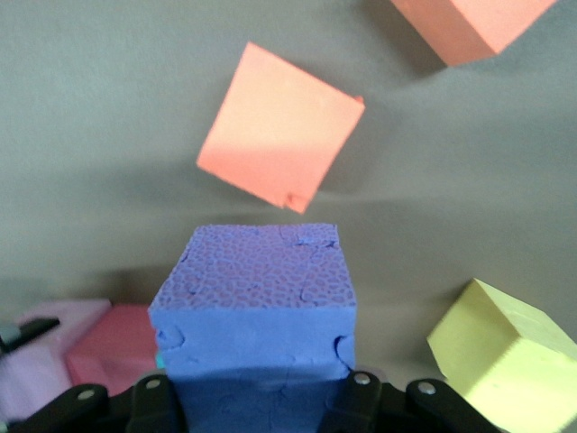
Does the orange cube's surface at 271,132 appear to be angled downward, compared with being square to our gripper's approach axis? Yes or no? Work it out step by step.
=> Normal (right, down, forward): [-0.10, 0.32, -0.94]
Fingers: [0.00, -0.11, 0.99]
Result: Yes
